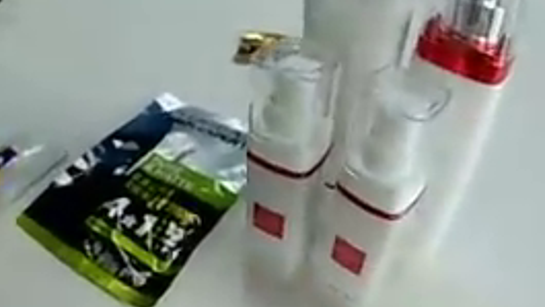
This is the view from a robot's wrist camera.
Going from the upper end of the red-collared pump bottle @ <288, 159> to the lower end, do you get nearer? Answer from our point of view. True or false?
false
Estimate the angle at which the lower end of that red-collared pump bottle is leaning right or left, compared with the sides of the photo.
left by 7°
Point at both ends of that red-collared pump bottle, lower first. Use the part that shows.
<272, 278> and <301, 40>
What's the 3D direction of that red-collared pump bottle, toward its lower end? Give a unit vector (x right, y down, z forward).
[-0.08, 0.85, 0.53]
